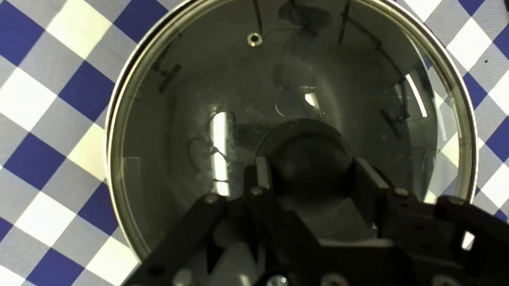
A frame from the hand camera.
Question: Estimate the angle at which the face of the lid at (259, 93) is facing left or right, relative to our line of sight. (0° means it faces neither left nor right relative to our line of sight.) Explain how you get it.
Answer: Normal (right, down, forward): (0.04, 0.12, -0.99)
Result: 4° right

